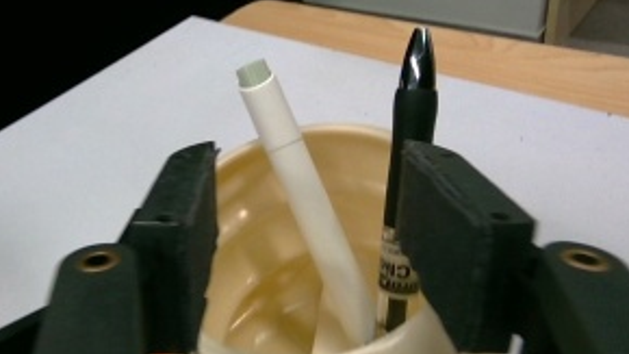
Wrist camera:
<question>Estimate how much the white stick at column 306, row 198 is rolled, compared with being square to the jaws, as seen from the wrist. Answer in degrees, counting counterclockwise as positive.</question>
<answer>25</answer>
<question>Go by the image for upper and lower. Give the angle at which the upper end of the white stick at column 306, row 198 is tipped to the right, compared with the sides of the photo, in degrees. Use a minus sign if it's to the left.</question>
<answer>-24</answer>
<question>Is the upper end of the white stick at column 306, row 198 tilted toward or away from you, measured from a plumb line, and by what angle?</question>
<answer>Away by 31 degrees.</answer>
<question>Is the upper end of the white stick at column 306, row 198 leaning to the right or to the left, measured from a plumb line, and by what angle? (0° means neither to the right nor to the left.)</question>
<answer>Left by 11 degrees.</answer>
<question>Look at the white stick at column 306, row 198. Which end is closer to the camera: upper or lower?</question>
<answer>Upper.</answer>
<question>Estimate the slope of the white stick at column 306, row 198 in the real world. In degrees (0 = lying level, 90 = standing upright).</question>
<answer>58 degrees.</answer>
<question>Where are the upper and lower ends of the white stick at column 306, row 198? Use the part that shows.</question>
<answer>column 247, row 64 and column 369, row 341</answer>
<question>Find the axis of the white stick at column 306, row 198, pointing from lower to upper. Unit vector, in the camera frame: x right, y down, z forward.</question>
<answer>x=-0.39, y=-0.90, z=-0.19</answer>
